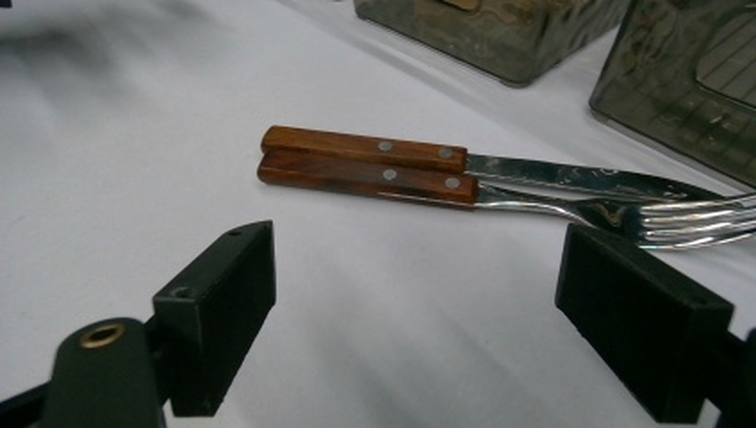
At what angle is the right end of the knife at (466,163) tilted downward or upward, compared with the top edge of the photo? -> 8 deg down
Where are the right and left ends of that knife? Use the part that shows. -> (720,198) and (262,135)
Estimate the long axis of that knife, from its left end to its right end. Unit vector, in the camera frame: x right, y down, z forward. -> [0.98, 0.16, -0.15]
